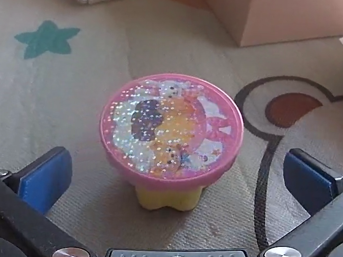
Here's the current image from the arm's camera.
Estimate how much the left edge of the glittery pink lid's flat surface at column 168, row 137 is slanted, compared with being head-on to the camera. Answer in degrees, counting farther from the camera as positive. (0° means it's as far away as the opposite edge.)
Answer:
-2
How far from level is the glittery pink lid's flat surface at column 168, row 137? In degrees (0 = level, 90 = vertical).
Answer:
5°
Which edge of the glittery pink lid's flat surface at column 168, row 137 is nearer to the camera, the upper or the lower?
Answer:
lower
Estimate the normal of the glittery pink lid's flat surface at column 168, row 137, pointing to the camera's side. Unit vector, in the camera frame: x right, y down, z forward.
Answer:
[0.04, -0.60, -0.80]
